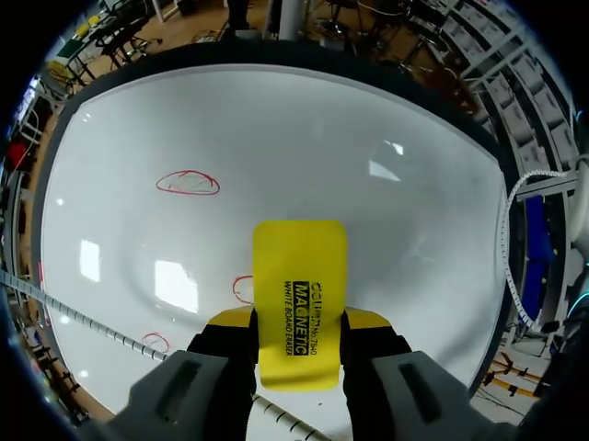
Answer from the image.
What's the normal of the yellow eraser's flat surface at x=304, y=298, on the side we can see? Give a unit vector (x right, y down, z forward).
(0.04, -0.22, -0.97)
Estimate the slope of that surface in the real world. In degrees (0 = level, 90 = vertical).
7°
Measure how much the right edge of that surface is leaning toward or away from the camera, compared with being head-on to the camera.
5° away
